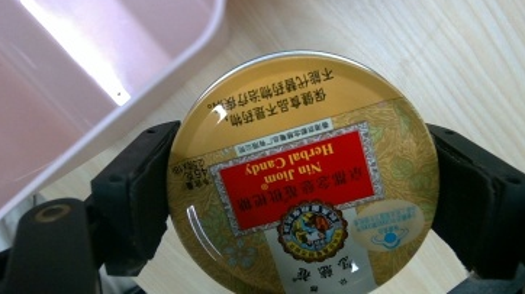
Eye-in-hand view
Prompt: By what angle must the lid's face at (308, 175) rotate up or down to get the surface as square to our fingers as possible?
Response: Turn it down by 6 degrees

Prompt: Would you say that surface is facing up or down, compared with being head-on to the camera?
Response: Down

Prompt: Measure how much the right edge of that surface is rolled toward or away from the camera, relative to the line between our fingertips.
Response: Toward by 1 degree

